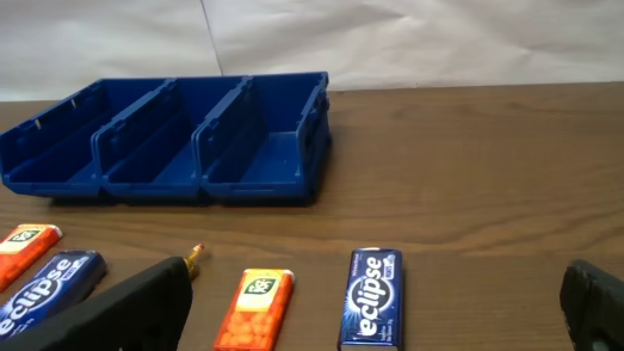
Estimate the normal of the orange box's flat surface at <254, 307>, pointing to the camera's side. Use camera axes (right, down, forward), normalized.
(-0.14, -0.80, -0.58)

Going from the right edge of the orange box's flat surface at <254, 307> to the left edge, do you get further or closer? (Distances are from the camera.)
further

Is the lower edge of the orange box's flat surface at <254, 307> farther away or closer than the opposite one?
closer

